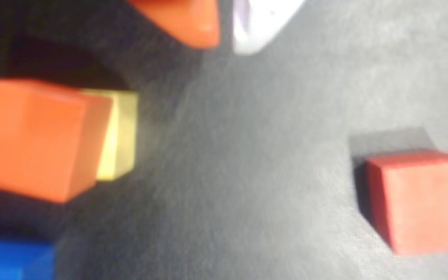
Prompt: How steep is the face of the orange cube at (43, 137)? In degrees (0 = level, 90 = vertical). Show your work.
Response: Normal (right, down, forward): x=-0.03, y=0.02, z=-1.00
Up: x=-0.08, y=0.05, z=-0.99
Result: 4 degrees

